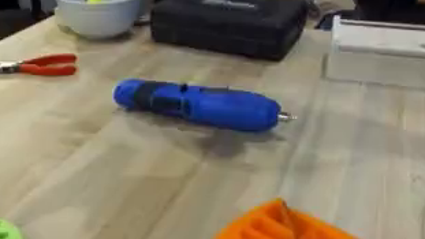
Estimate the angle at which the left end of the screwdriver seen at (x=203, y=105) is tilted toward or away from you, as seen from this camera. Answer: away from me by 18°
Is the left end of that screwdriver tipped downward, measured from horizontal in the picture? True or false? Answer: false
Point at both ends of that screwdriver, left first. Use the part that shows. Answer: (x=114, y=91) and (x=294, y=119)
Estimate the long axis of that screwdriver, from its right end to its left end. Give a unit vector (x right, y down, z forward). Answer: [-0.95, -0.16, 0.27]
